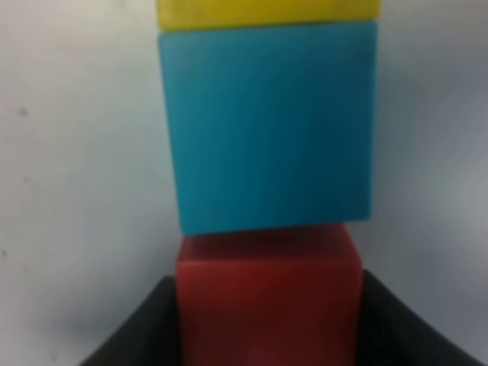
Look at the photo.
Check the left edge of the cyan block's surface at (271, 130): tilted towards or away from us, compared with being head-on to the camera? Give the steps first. Normal (right, down, forward): [0.09, 0.25, -0.96]
Result: towards
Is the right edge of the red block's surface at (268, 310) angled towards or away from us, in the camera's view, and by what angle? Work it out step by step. Normal (right, down, forward): [0.01, 0.25, -0.97]
Result: 4 degrees away
